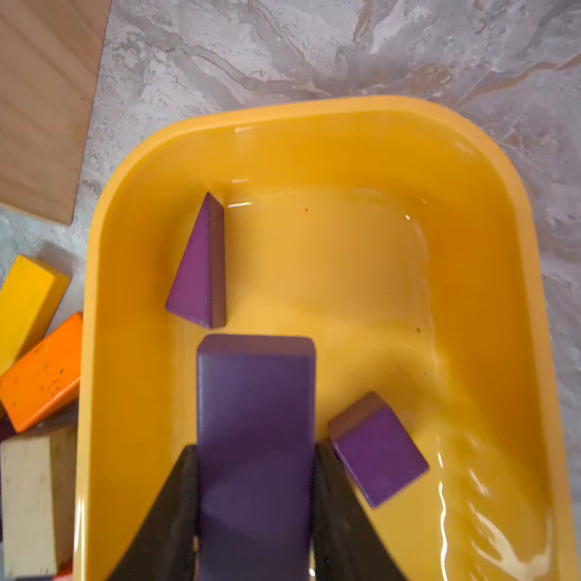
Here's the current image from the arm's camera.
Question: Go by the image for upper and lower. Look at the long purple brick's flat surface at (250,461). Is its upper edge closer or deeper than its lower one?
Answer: Closer.

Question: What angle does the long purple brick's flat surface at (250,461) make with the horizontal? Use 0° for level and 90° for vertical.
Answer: 10 degrees.

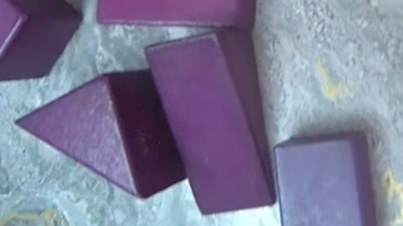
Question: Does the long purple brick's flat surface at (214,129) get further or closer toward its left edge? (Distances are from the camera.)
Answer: Further.

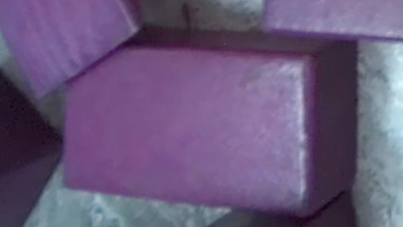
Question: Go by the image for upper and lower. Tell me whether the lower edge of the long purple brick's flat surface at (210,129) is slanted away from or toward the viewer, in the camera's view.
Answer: Away.

